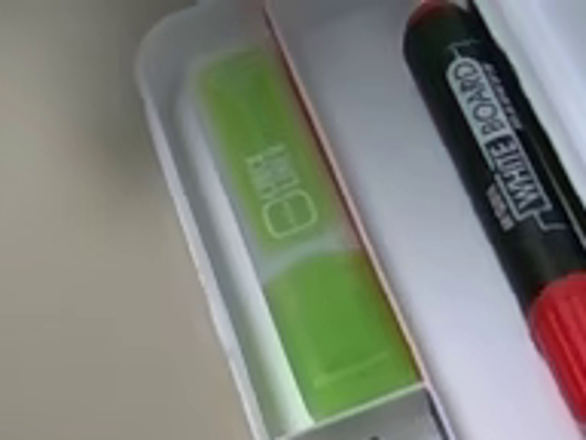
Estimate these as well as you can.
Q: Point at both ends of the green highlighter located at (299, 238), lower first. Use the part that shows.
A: (367, 403) and (225, 56)
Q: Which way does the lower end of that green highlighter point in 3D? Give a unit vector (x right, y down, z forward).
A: [0.30, 0.68, -0.68]
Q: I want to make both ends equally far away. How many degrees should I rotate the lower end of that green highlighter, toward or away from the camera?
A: Turn it 43° away from the camera.
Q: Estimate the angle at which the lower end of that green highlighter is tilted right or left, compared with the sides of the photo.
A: 22° right.
